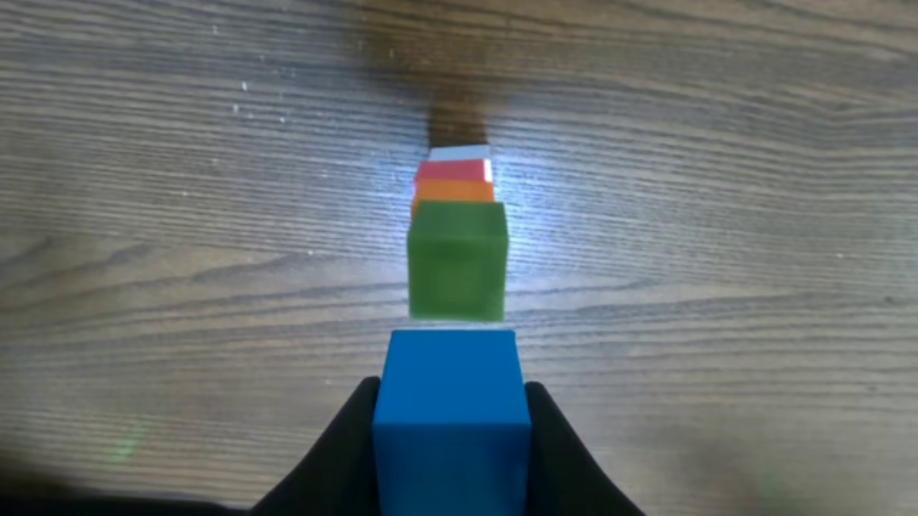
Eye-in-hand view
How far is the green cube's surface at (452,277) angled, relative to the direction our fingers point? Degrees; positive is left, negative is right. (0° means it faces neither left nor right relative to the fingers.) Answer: 2
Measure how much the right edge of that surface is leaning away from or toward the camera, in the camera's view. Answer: 3 degrees toward the camera
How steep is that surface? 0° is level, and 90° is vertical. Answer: 3 degrees
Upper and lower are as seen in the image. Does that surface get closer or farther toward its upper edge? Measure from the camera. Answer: closer
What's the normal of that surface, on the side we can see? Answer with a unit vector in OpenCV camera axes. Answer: x=-0.04, y=0.39, z=-0.92
